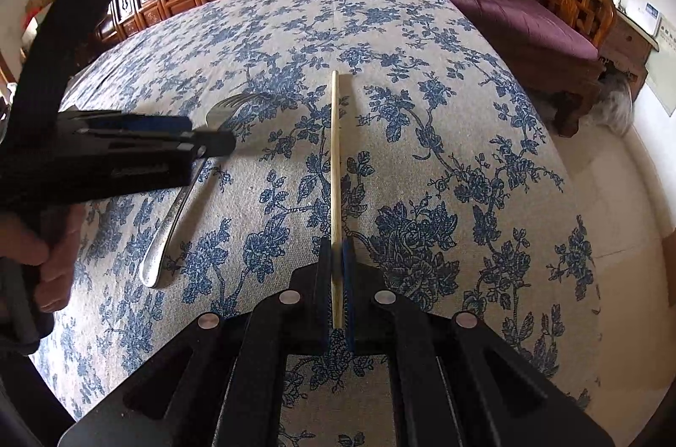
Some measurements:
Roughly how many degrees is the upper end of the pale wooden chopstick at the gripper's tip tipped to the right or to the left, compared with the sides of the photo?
1 deg to the left
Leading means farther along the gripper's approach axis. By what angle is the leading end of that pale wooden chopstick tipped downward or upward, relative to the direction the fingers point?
41 deg upward
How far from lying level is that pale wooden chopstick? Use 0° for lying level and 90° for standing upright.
1 deg
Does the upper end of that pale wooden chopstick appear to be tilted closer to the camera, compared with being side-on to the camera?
No
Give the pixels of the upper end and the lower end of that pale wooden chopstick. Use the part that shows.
(334, 70) and (338, 328)
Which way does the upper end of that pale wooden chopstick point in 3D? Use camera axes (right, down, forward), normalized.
(-0.02, -0.90, 0.43)
